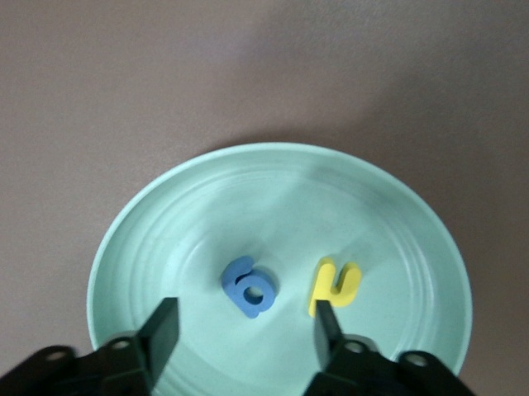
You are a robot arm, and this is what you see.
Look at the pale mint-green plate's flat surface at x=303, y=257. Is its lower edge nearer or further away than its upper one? Further away
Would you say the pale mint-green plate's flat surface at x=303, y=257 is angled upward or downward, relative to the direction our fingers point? Downward
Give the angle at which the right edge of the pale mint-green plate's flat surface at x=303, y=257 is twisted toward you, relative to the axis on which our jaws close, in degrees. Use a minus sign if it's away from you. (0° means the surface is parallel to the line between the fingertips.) 3
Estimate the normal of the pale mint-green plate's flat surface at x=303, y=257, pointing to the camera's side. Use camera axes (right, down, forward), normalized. [-0.06, 0.24, -0.97]
